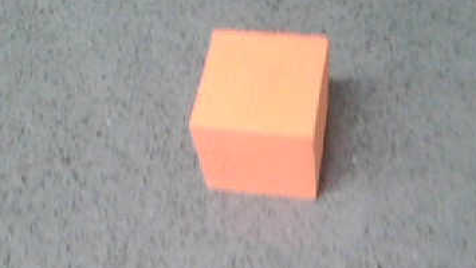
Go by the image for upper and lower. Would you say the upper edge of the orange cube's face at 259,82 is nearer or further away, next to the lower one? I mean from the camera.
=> further away
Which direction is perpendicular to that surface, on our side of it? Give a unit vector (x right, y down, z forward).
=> x=-0.11, y=-0.55, z=-0.83
